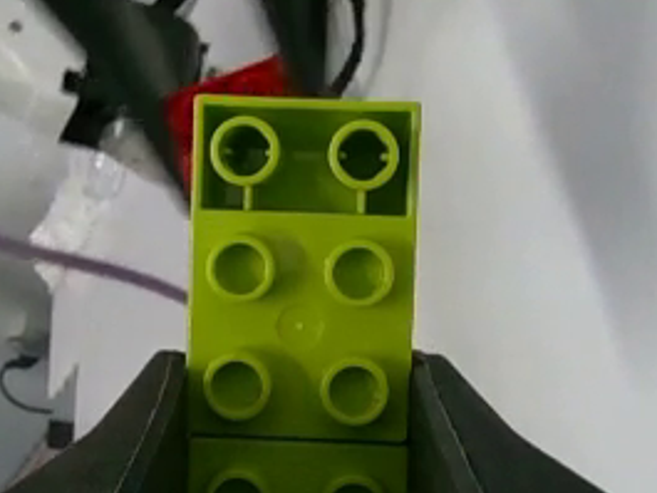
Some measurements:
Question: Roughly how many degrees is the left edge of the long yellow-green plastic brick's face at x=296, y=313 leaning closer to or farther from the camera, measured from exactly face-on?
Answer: 4° farther

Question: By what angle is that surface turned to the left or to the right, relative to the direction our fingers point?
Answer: 4° left

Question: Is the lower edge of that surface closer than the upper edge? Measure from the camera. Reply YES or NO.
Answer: NO

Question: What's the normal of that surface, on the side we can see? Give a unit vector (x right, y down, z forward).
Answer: [-0.03, 0.08, -1.00]

